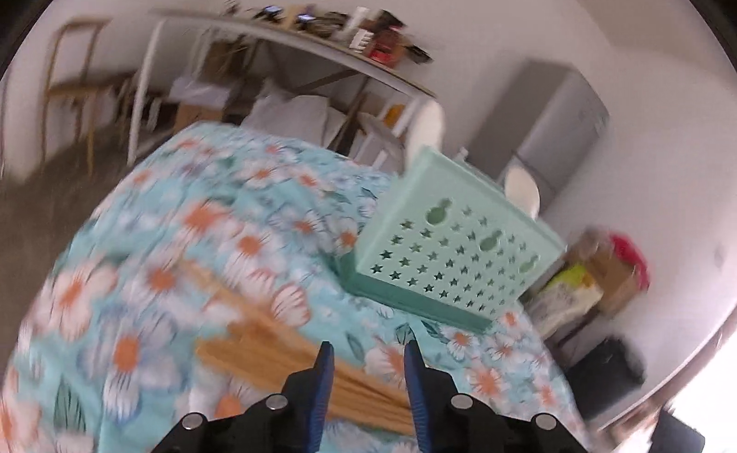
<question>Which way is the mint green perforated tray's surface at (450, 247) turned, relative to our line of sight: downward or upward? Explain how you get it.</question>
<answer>Normal (right, down, forward): [0.05, 0.52, -0.85]
Result: Downward.</answer>
